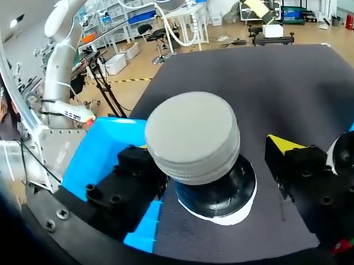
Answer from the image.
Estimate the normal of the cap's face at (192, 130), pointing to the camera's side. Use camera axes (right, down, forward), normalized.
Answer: [-0.30, -0.50, -0.81]
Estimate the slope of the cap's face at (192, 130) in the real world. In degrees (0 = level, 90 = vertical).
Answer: 7 degrees.
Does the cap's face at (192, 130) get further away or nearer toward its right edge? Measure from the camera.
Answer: Nearer.
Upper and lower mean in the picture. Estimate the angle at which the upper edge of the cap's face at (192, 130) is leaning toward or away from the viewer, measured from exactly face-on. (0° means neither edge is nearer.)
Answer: Away by 32 degrees.
